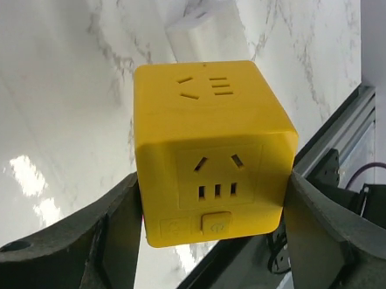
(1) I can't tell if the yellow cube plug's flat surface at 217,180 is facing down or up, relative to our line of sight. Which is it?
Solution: Down
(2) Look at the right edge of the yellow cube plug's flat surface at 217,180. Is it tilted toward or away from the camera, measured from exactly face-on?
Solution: Away from the camera
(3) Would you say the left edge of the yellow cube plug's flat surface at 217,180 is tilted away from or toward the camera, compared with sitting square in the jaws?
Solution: Toward the camera
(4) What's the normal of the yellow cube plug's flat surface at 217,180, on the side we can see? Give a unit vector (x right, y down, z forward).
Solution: (0.12, 0.56, -0.82)
